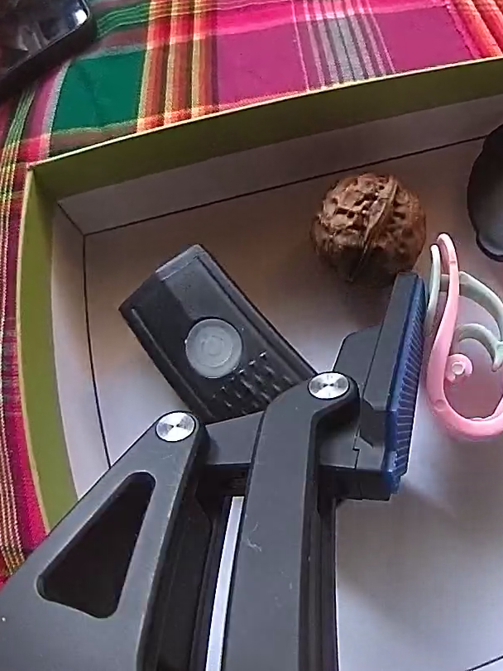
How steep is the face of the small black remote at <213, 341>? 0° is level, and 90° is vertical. 1 degree
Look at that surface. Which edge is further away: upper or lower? the upper edge
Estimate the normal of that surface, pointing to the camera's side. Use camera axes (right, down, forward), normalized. (-0.19, -0.30, -0.94)
